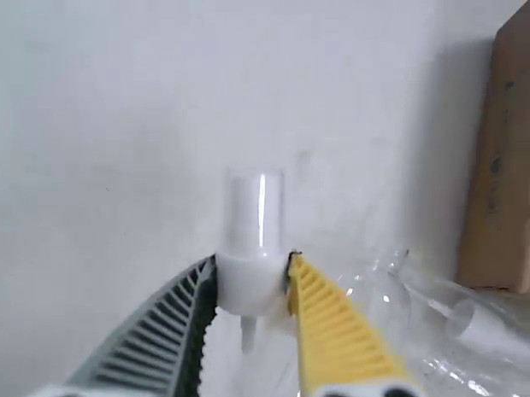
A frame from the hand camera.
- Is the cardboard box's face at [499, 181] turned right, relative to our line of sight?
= No.
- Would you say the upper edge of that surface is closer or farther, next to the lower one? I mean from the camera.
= Farther.
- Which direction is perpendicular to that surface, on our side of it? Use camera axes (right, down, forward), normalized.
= [-0.97, -0.23, 0.03]
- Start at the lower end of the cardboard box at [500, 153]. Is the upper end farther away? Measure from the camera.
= Yes.
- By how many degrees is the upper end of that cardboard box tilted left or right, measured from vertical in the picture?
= Right by 5°.
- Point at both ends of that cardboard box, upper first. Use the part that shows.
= [510, 4] and [488, 290]
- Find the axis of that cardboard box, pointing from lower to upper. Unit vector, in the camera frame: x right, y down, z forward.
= [0.23, -0.93, 0.27]
